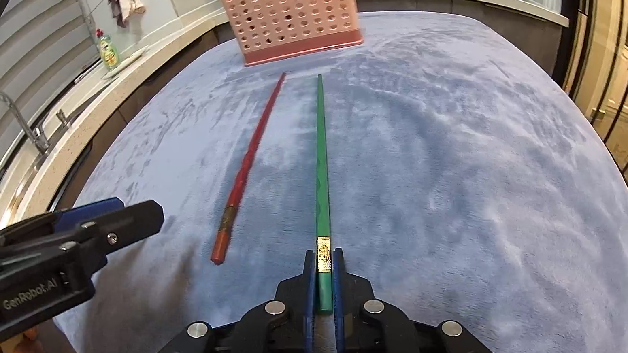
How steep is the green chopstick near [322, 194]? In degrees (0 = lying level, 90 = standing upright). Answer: 1°.
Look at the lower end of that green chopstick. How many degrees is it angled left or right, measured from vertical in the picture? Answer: 1° right.
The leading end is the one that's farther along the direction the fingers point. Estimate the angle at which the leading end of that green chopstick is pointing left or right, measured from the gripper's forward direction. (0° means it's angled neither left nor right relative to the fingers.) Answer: 2° left.
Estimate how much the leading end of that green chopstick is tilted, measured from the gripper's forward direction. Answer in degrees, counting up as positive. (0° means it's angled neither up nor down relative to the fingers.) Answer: 36
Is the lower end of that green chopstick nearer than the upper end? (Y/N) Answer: Y
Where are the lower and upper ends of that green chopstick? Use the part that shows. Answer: [325, 313] and [320, 74]
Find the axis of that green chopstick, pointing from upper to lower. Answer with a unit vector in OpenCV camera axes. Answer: [-0.01, 0.73, -0.69]
